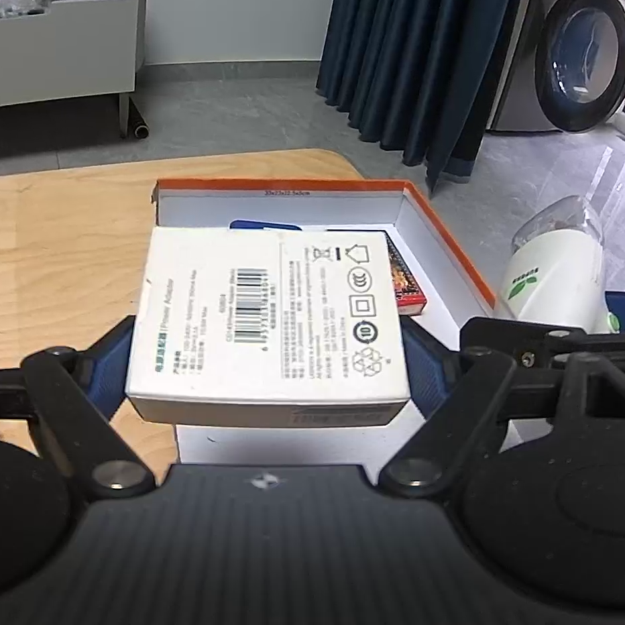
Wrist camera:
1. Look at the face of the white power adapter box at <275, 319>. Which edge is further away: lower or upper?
upper
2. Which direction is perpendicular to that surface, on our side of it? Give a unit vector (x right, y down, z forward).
x=0.11, y=-0.48, z=-0.87
